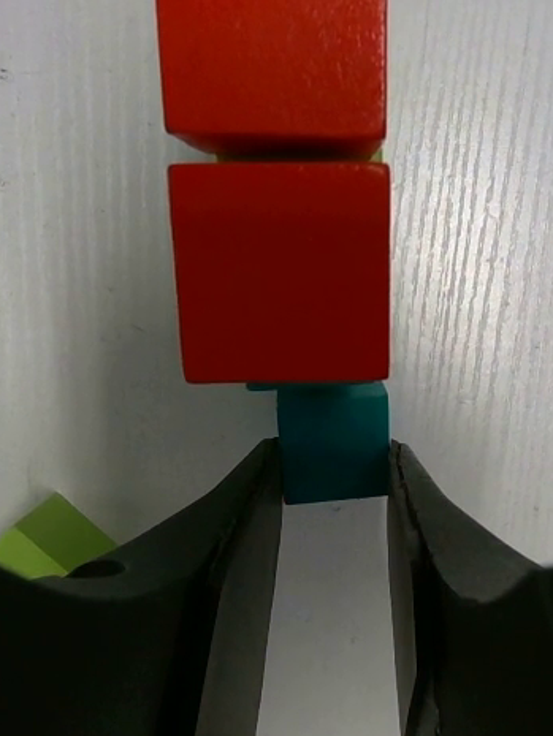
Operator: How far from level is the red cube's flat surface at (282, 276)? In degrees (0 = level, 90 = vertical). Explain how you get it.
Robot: Normal (right, down, forward): (-0.06, 0.28, -0.96)
Up: (-0.10, 0.15, -0.98)
Result: 8°
